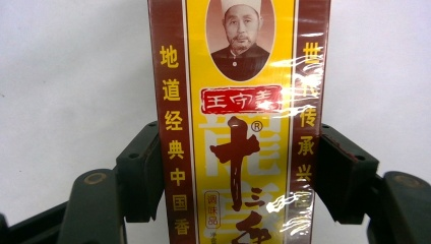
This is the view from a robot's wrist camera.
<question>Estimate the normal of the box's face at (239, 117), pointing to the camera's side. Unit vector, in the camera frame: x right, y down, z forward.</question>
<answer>(0.00, 0.23, -0.97)</answer>
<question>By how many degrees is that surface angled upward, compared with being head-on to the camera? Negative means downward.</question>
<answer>-12</answer>
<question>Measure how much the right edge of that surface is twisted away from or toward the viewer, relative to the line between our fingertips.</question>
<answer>0°.</answer>
